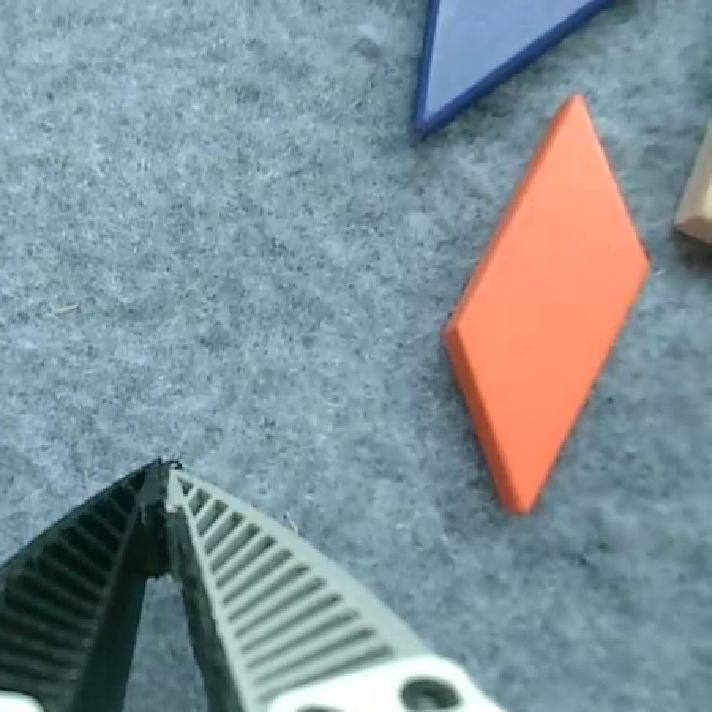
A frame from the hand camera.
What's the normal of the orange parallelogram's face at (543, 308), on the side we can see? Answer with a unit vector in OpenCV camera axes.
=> [0.15, -0.12, -0.98]
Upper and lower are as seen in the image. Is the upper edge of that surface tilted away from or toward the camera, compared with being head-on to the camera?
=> away
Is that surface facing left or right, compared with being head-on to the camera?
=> right
